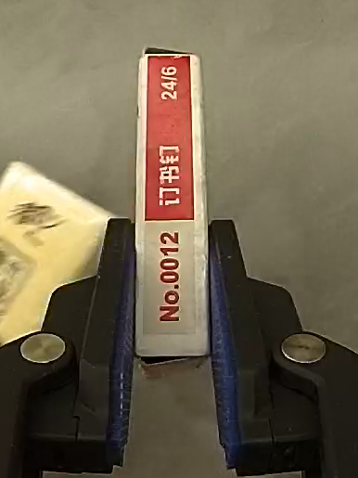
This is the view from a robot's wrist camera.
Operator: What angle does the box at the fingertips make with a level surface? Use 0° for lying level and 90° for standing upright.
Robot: 3°
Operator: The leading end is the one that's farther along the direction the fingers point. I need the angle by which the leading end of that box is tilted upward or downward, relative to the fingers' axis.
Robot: 46° upward
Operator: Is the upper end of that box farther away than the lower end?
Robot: Yes
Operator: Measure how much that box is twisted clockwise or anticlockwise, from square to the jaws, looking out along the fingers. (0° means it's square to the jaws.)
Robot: 1° clockwise
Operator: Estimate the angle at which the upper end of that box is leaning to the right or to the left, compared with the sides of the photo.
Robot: 1° to the right
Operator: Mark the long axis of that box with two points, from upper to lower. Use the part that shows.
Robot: column 174, row 52 and column 171, row 358
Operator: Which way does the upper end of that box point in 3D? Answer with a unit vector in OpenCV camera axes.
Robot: [0.01, -0.97, 0.25]
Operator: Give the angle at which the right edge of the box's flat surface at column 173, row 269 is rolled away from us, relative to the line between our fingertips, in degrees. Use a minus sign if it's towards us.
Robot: -2
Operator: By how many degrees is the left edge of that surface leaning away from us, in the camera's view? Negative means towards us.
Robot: 1
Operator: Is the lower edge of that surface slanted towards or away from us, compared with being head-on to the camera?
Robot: Towards us
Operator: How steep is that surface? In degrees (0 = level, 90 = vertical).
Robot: 24°
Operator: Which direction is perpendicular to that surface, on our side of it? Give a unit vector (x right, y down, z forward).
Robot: [-0.01, -0.21, -0.98]
